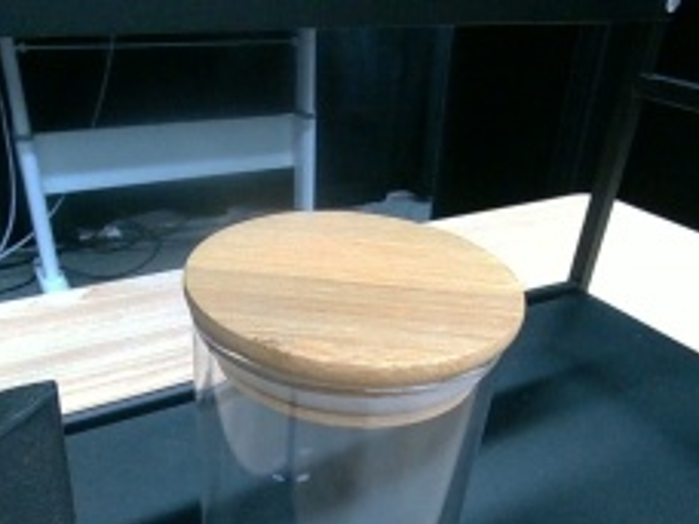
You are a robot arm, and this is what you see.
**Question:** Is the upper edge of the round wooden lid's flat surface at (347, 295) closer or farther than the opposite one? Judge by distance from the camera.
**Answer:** Farther.

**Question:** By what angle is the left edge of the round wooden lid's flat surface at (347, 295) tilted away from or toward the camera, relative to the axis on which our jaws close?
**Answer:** 4 deg toward the camera.

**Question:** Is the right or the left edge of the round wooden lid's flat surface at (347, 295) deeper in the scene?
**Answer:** The right edge.

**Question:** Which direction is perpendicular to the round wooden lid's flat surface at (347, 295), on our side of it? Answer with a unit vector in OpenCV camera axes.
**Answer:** (0.08, -0.91, -0.41)

